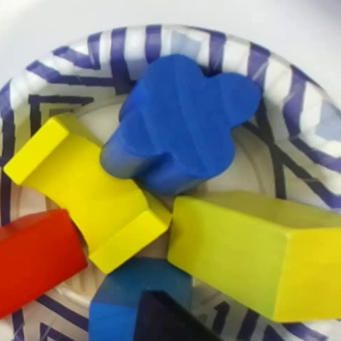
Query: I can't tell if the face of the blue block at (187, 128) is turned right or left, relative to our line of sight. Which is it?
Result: right
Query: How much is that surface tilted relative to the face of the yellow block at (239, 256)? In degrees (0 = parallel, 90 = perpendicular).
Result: 70 degrees
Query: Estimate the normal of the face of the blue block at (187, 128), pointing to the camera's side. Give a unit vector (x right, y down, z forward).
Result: (0.17, -0.06, -0.98)
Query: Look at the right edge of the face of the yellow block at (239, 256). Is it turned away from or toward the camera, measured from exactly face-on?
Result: toward the camera
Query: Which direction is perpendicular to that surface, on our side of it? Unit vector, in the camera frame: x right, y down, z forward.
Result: (-0.87, 0.03, -0.50)
